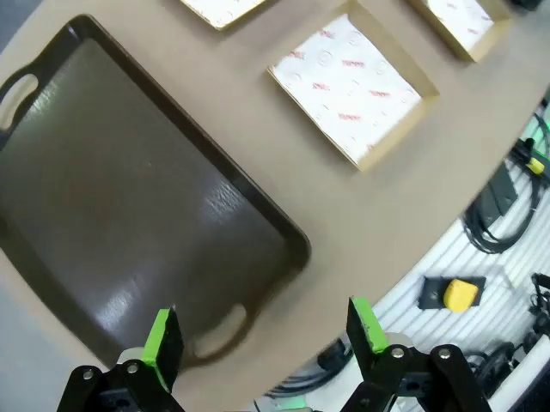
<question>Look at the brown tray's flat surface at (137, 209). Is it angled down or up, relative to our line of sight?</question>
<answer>Down</answer>
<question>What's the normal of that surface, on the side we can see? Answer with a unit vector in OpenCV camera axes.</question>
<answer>(0.07, 0.13, -0.99)</answer>
